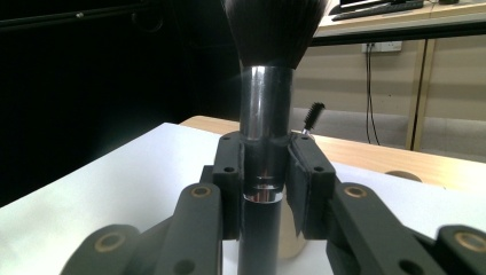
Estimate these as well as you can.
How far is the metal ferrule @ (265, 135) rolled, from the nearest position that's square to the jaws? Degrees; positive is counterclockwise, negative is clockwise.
0

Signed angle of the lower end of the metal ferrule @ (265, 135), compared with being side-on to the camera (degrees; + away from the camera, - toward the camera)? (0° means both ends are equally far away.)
11

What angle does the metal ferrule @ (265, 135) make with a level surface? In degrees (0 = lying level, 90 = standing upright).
70 deg.

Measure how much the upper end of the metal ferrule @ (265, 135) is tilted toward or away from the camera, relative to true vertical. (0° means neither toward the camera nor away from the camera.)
Away by 17 deg.

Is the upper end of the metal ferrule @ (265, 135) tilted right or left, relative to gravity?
Right.

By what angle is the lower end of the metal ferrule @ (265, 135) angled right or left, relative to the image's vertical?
Left by 2 deg.

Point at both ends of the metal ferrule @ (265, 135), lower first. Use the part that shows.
(263, 202) and (266, 67)

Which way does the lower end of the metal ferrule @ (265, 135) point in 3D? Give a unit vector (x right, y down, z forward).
(-0.01, 0.98, 0.19)

